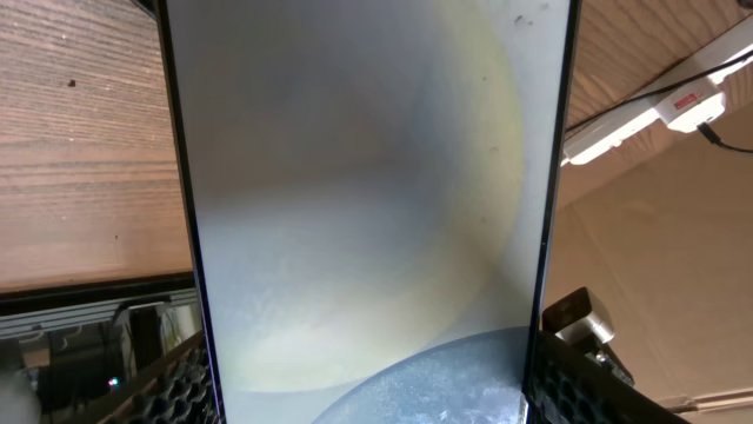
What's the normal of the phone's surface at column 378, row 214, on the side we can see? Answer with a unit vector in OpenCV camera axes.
x=0.09, y=0.31, z=-0.95
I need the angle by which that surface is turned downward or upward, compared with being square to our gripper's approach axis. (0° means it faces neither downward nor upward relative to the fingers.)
8 degrees upward
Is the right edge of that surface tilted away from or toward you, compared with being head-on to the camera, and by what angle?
6 degrees away from me
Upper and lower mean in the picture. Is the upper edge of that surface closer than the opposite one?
yes
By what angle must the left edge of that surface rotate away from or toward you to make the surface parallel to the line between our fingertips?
turn it 5 degrees away from me
